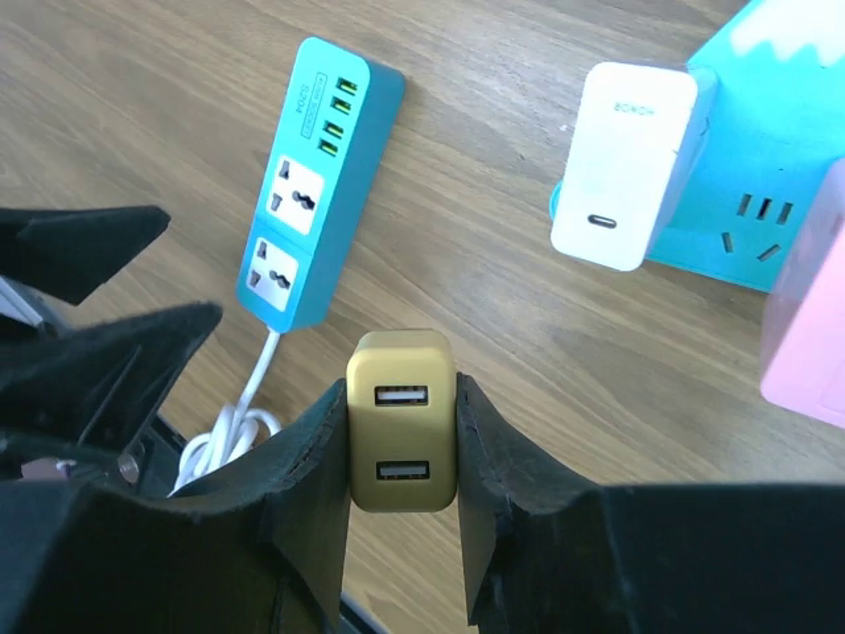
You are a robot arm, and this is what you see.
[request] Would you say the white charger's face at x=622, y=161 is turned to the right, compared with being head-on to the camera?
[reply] No.
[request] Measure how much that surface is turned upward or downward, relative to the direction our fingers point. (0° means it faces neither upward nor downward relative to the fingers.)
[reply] Upward by 24 deg.
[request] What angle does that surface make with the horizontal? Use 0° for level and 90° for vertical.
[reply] 12 deg.
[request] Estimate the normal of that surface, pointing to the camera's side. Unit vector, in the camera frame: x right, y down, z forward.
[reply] [-0.53, 0.38, -0.76]
